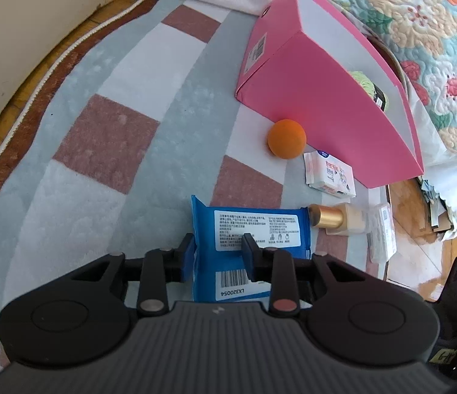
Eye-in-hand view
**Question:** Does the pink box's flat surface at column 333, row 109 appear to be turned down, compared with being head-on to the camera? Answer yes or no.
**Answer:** Yes

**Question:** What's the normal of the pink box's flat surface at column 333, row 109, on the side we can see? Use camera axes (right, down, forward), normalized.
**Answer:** (-0.23, 0.92, -0.32)

